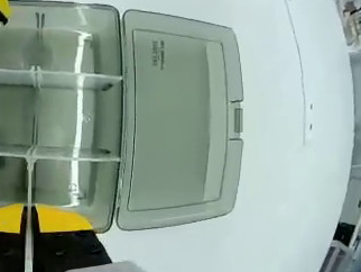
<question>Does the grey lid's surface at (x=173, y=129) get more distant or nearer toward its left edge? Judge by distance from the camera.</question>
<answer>Nearer.</answer>
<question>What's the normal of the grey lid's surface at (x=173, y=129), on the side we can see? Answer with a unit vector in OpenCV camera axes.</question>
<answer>x=0.54, y=0.03, z=-0.84</answer>
